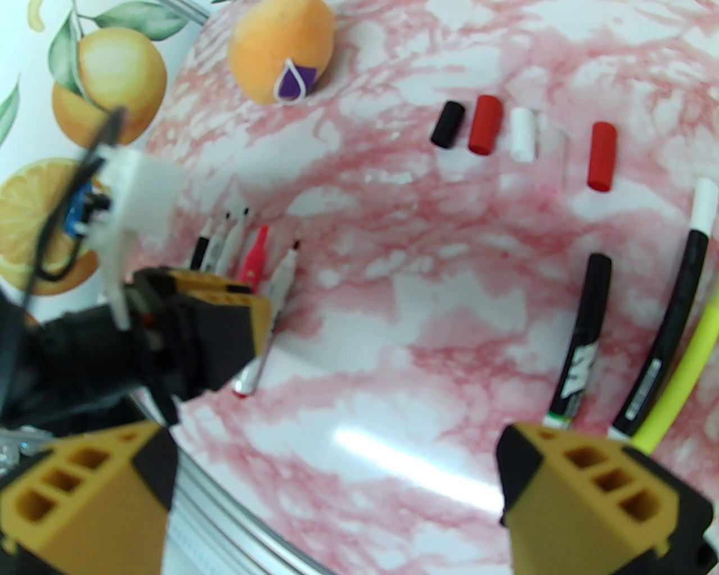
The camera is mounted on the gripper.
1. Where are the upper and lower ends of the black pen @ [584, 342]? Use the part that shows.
[602, 253] and [556, 429]
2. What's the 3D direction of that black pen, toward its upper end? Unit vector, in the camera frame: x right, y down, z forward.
(0.31, -0.95, 0.06)
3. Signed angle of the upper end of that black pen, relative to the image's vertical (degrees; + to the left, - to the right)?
-15
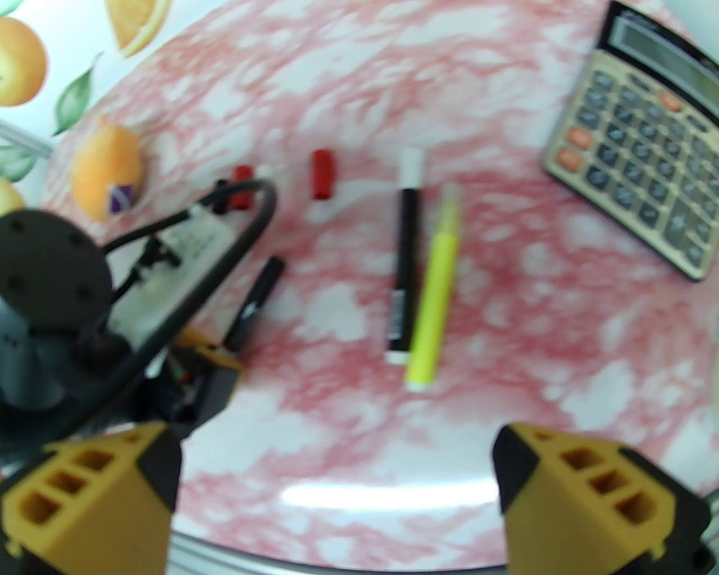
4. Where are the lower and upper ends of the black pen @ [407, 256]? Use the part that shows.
[397, 364] and [412, 148]
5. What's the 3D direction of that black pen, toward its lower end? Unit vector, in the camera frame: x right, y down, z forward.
(-0.10, 0.98, -0.15)
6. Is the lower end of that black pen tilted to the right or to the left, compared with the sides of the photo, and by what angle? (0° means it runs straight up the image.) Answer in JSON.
{"direction": "left", "degrees": 4}
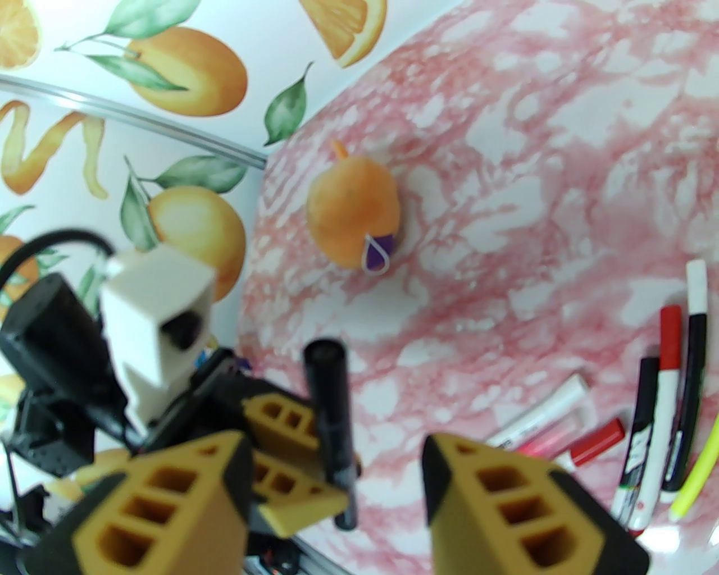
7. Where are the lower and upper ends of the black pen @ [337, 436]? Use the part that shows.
[355, 529] and [320, 339]
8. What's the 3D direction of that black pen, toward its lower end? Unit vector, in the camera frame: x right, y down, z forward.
(0.07, 0.86, 0.50)
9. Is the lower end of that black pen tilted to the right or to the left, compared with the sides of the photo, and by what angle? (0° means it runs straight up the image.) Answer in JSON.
{"direction": "right", "degrees": 10}
